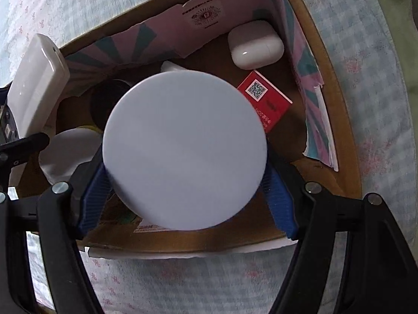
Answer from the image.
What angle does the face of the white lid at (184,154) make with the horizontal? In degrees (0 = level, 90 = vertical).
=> 13°
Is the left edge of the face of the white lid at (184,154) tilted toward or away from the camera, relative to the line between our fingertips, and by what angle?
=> 6° away
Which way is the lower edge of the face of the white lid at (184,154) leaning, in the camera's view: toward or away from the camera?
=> away
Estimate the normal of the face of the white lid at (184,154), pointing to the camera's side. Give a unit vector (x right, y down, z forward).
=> x=0.00, y=0.24, z=-0.97
